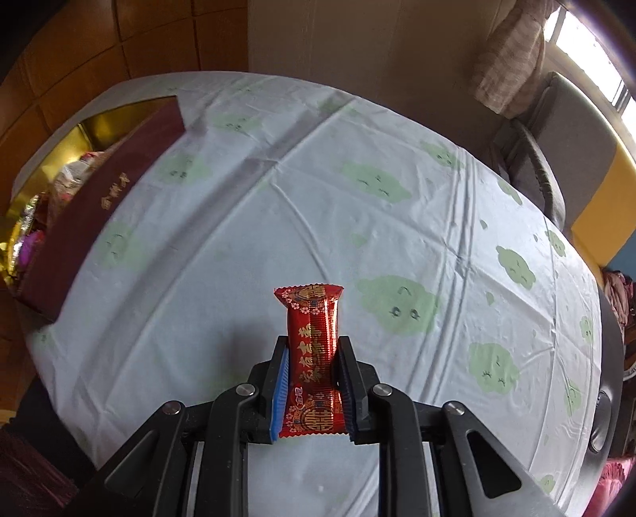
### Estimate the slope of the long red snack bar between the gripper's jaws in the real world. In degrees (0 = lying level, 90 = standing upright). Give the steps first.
Ends: lower (313, 436); upper (310, 283)
Axis, upper to lower (right, down, forward): (0.02, 0.92, -0.39)
Up: (0.12, -0.48, -0.87)
Result: 6°

